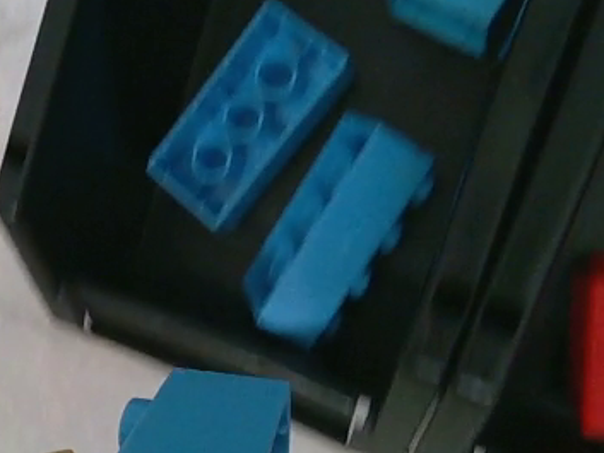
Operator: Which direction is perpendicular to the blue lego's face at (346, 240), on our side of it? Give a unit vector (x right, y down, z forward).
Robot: (0.13, 0.21, -0.97)
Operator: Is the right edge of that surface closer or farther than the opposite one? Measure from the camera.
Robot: Farther
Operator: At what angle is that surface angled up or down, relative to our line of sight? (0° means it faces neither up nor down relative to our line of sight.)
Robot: Down by 14°
